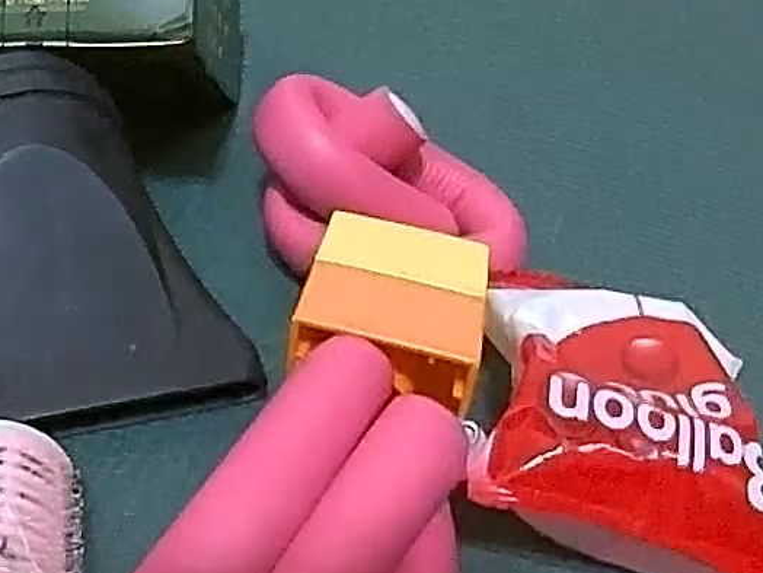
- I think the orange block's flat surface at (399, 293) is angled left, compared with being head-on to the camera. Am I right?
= no
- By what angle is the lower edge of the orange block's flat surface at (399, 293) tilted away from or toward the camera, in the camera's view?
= 52 deg toward
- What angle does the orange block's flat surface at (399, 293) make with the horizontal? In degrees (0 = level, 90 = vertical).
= 4 deg
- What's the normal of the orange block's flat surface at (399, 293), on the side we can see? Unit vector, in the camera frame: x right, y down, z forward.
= (0.14, -0.79, -0.60)
